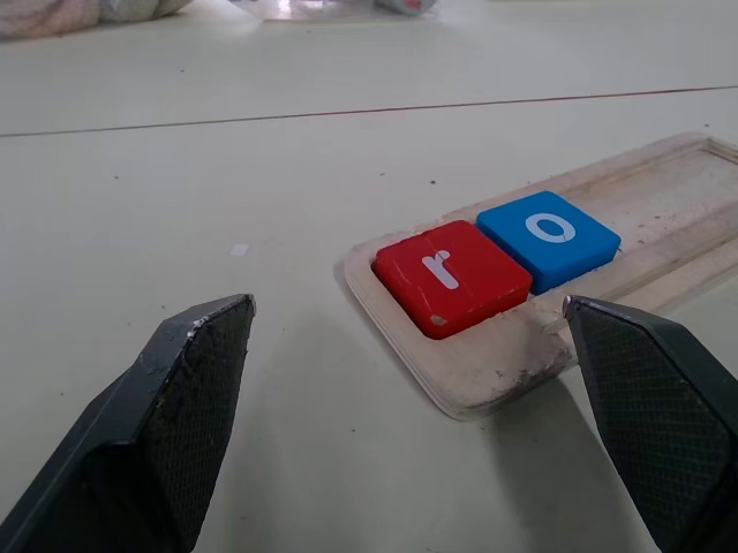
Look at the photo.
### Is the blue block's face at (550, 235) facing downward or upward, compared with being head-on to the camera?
up

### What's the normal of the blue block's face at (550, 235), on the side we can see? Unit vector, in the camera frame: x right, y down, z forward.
[0.01, -0.73, -0.68]

